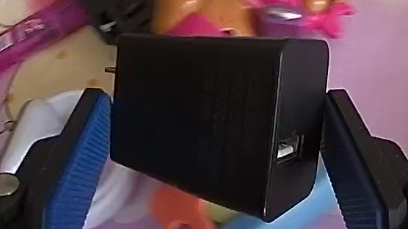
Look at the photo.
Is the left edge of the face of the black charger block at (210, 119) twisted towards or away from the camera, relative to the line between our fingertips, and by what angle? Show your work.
Normal (right, down, forward): [-0.58, 0.07, -0.81]
Line between the fingertips: [1.00, 0.00, -0.01]
Result: Away by 35 degrees.

